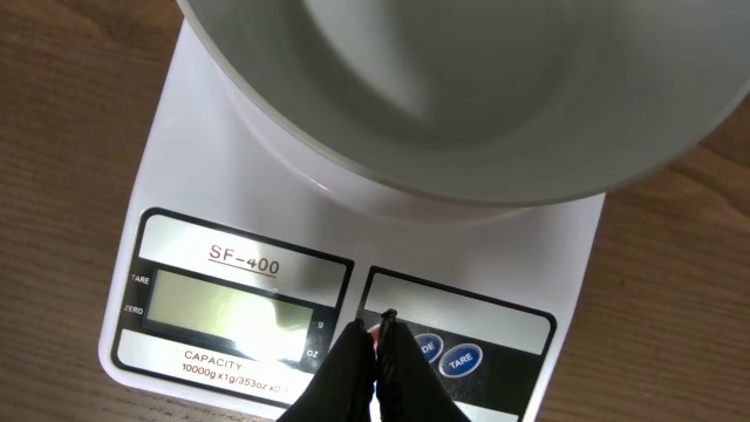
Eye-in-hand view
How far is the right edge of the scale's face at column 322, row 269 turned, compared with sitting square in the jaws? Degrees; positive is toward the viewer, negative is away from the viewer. -4
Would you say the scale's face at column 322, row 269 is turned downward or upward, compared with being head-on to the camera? down
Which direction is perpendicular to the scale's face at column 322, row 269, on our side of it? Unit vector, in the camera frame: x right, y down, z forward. x=0.06, y=0.10, z=-0.99
